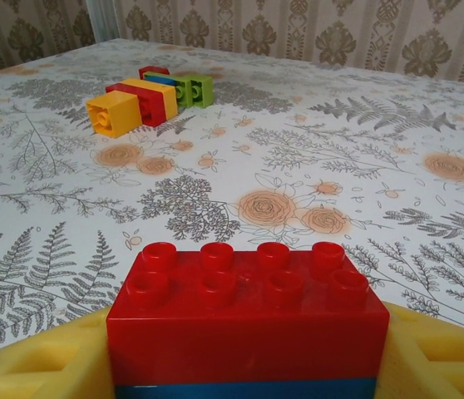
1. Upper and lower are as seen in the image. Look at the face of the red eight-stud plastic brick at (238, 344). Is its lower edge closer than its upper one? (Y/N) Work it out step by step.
Normal (right, down, forward): x=0.04, y=0.30, z=-0.95
Result: N
